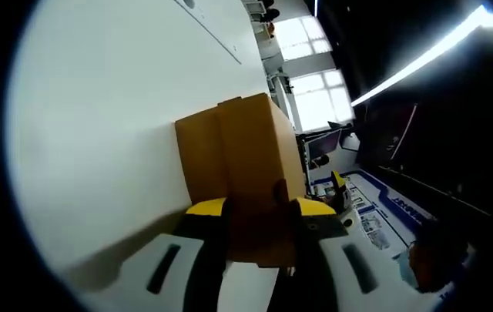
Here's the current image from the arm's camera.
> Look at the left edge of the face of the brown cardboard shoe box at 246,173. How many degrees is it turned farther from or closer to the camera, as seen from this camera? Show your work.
Normal (right, down, forward): (-0.31, 0.08, -0.95)
Result: 19° farther from the camera.
